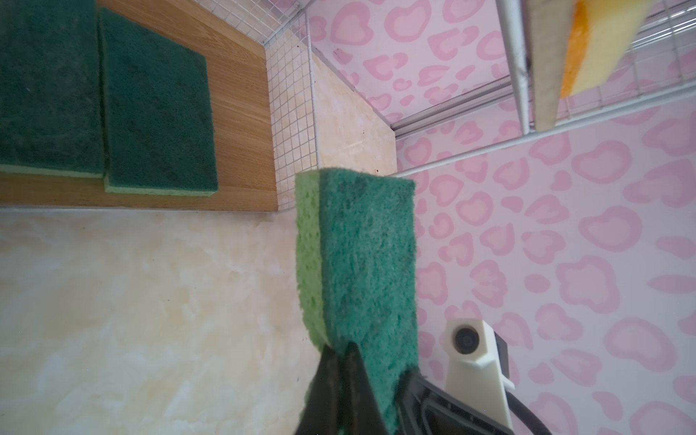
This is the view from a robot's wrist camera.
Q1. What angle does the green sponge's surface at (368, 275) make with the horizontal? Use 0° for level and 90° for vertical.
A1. 10 degrees

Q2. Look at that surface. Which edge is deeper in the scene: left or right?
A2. right

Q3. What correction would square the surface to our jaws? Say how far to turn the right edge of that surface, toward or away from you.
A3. turn it 47 degrees toward me

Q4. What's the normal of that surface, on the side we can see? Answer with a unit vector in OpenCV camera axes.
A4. (0.76, 0.01, -0.65)

